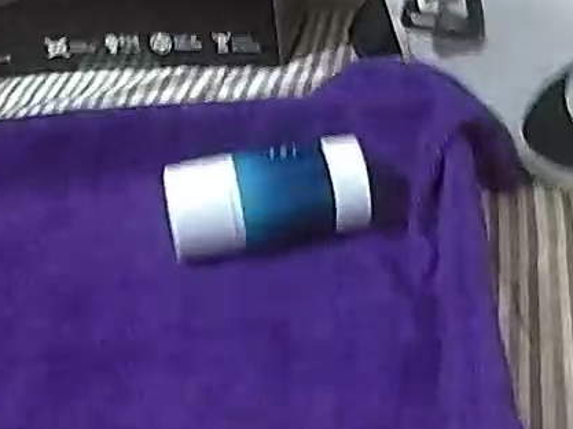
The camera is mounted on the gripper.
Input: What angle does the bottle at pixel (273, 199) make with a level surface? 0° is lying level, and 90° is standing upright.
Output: 2°
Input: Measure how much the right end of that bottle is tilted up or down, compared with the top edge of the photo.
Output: up by 12°
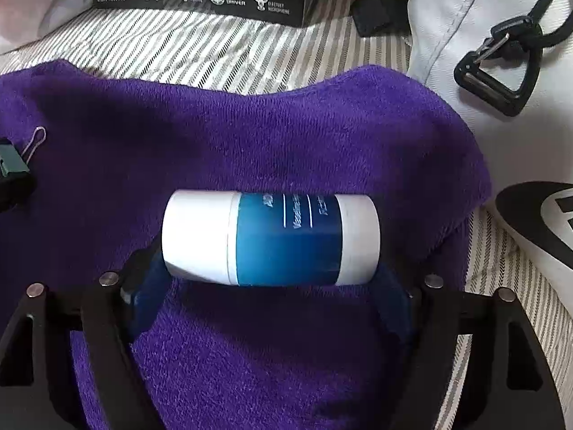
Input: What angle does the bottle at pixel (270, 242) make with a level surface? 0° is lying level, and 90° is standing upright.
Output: 0°
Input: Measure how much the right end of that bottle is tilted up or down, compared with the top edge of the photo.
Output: down by 1°
